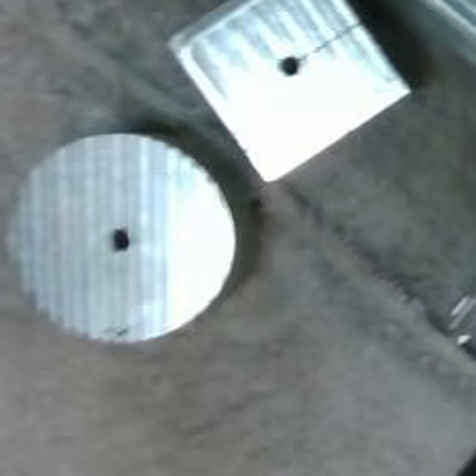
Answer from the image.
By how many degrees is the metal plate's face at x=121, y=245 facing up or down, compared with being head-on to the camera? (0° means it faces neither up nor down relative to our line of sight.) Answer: down by 8 degrees
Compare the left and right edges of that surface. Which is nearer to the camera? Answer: right
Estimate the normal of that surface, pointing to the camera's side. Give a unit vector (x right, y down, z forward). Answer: [-0.22, 0.13, -0.97]
